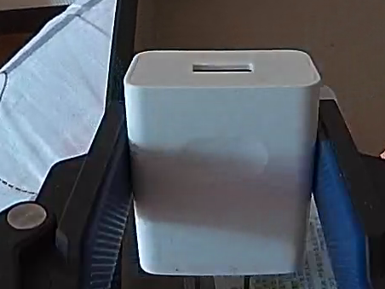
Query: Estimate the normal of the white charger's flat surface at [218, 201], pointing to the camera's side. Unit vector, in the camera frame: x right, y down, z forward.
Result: (-0.08, 0.21, -0.97)
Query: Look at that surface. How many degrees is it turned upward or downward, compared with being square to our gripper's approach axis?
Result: 21° up
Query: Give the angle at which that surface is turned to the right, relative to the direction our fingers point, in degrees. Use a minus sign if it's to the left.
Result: -3
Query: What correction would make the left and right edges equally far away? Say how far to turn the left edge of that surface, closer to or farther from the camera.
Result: Turn it 2° closer to the camera
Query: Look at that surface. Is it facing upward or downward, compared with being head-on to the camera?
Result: Down
